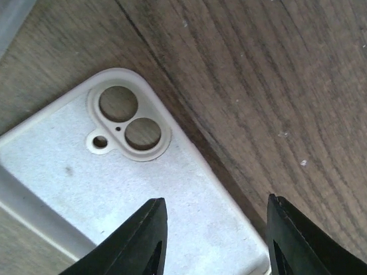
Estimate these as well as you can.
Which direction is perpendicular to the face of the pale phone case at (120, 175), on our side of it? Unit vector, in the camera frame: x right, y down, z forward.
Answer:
(0.17, 0.38, -0.91)
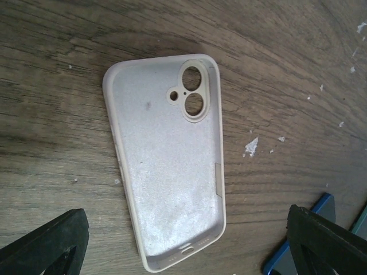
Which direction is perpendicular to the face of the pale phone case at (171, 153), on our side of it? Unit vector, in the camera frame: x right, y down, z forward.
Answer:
(0.50, 0.24, -0.83)
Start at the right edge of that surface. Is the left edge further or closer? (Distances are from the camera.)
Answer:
Closer.
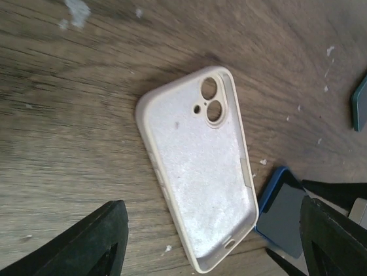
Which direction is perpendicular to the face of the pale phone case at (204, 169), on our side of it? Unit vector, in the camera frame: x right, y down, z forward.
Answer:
(0.59, 0.22, -0.77)
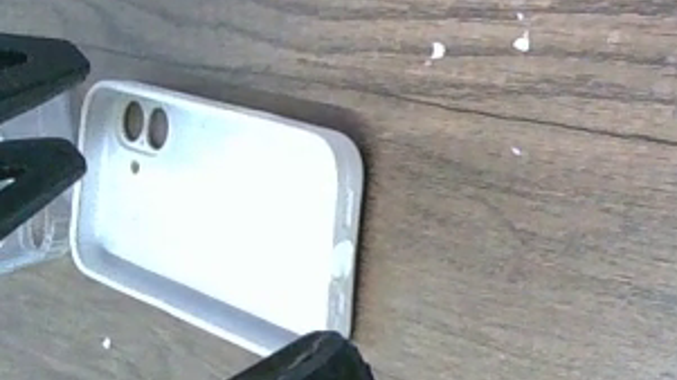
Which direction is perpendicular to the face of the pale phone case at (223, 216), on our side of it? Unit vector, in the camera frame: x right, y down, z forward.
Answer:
(-0.78, 0.07, -0.62)
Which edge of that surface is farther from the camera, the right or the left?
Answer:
Left.
